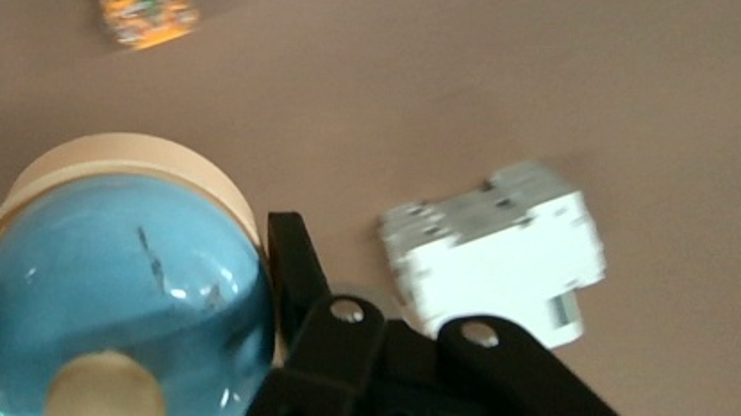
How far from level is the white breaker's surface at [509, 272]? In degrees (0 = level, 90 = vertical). 0 deg
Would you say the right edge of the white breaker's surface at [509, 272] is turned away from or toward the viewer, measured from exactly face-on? away
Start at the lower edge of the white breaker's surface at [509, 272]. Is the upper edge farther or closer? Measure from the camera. closer
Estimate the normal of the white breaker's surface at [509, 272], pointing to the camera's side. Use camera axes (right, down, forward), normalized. (0.28, 0.43, -0.86)
